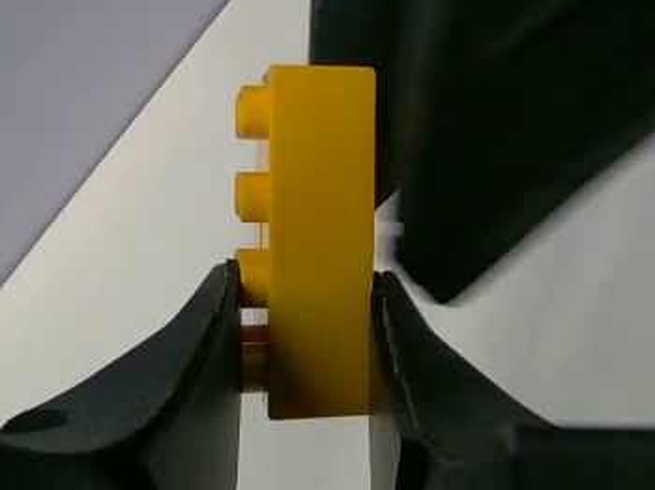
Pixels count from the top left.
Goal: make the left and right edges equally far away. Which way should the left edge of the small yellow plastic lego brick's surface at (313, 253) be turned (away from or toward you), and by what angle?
Turn it away from me by 7 deg

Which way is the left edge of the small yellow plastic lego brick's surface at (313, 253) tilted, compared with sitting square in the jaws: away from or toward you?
Toward

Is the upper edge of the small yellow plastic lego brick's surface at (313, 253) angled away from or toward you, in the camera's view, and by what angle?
Toward by 4 deg

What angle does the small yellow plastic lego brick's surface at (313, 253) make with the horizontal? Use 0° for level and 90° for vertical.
35 deg

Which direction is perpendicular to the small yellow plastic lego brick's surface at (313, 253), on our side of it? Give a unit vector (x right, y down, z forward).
[0.14, 0.07, -0.99]

